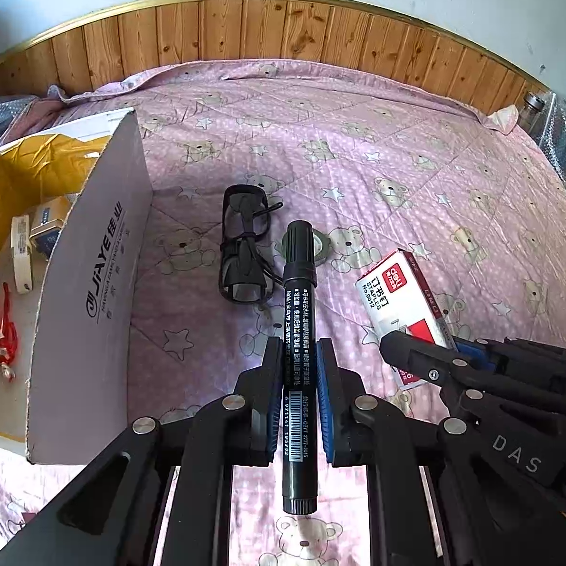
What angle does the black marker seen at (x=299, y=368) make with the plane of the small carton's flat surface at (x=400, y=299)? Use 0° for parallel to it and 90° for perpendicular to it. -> 20°
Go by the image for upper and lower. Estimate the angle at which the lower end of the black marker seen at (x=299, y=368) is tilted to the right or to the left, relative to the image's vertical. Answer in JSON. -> {"direction": "none", "degrees": 0}
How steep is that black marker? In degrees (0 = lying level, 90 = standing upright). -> 6°
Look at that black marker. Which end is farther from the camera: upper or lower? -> Upper
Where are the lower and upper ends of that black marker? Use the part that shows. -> (x=298, y=514) and (x=300, y=220)
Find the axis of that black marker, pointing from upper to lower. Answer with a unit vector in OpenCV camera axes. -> x=-0.03, y=0.91, z=-0.42
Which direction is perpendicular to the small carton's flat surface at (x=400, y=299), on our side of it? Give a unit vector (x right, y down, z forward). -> x=-0.77, y=0.06, z=-0.63
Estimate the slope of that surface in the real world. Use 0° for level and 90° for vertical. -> 63°
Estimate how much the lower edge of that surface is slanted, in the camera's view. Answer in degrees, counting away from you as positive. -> 7
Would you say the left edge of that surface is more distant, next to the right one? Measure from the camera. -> Yes
